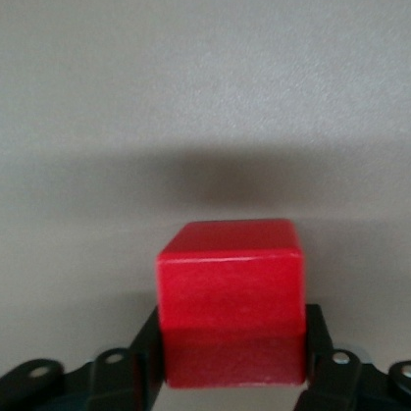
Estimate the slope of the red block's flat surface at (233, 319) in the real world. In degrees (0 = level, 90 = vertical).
2°
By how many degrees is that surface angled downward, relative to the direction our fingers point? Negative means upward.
4
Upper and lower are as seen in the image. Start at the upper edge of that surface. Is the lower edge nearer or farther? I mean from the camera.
farther
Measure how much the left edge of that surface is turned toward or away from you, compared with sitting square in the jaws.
0°
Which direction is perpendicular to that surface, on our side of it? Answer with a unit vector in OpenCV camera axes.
x=-0.15, y=0.21, z=-0.97
